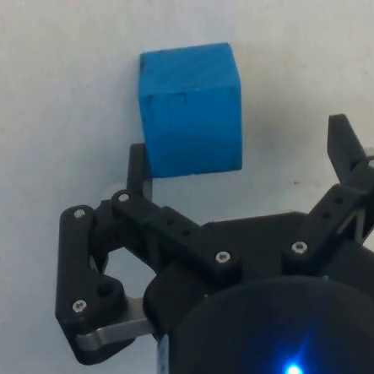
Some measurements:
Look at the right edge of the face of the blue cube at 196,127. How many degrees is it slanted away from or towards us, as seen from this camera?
4 degrees away
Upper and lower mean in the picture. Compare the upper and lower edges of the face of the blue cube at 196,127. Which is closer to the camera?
upper
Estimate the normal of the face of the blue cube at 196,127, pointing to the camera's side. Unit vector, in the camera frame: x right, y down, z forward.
[0.04, 0.59, -0.81]
